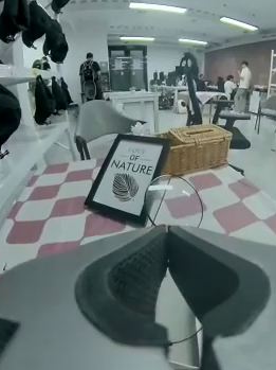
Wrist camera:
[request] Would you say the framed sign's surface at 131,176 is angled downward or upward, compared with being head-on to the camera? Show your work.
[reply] Normal (right, down, forward): [-0.31, -0.36, -0.88]
Result: Up
